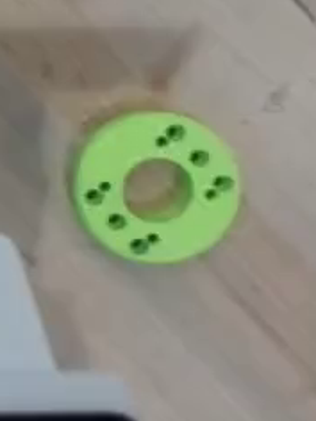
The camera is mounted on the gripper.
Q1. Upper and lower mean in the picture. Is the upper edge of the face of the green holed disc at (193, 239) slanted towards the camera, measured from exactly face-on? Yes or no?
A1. yes

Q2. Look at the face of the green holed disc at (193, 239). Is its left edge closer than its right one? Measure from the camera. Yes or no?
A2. yes

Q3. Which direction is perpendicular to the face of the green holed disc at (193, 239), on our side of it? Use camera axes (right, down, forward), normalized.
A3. (0.30, 0.28, -0.91)

